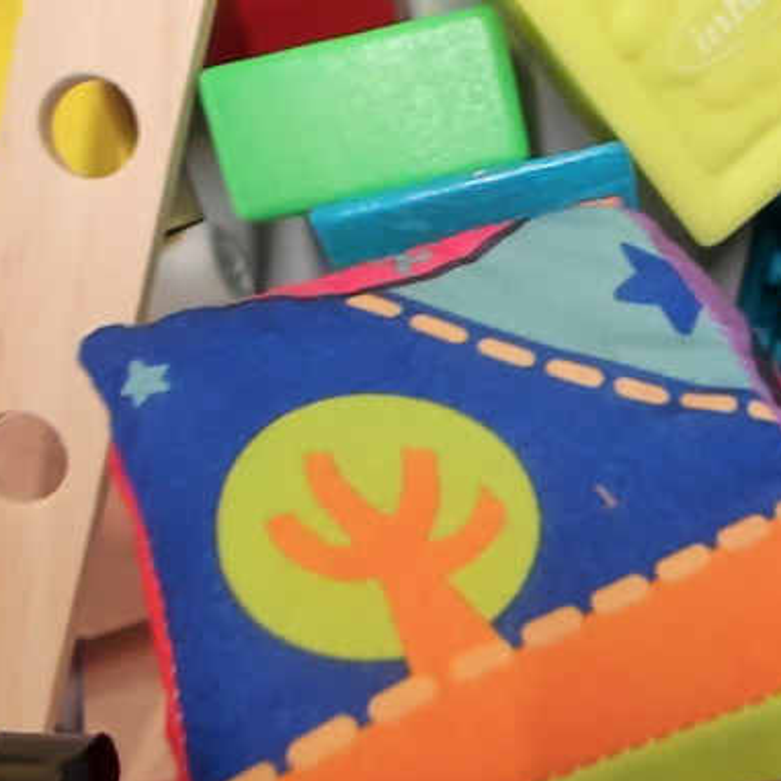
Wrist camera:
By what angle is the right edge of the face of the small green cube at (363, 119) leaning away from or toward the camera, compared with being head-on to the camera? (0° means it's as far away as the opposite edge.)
Toward the camera by 9 degrees

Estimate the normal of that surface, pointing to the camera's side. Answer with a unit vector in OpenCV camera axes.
x=-0.13, y=0.12, z=-0.98

